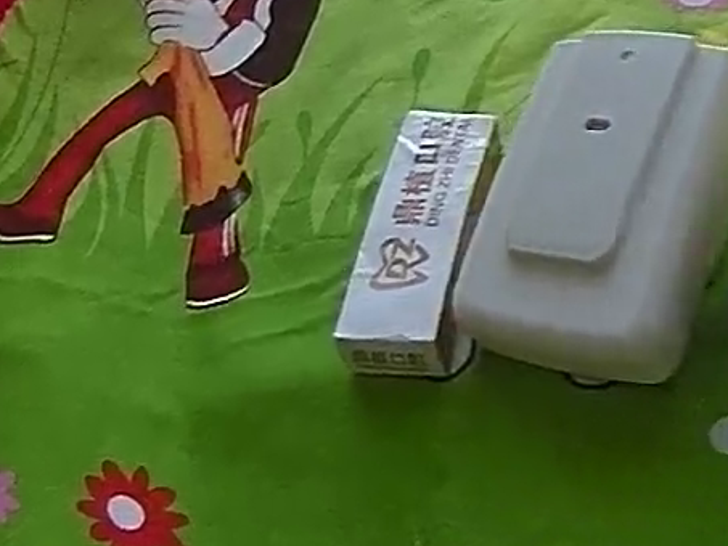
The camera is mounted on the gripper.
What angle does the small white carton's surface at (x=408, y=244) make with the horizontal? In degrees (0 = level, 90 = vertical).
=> 5°
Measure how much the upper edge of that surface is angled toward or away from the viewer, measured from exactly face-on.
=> away by 41°
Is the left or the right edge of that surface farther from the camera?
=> left
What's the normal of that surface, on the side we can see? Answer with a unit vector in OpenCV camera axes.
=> x=-0.33, y=-0.61, z=-0.72
